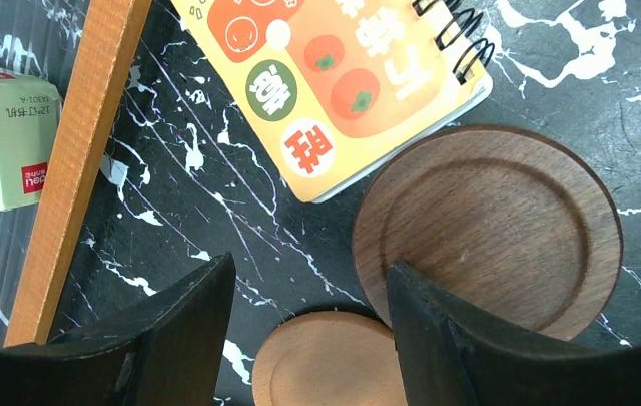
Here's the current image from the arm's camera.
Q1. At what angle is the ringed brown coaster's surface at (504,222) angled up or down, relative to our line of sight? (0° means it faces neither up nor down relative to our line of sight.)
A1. 16 degrees down.

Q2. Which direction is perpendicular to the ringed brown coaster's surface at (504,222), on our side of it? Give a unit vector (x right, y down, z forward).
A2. [-0.32, 0.23, -0.92]

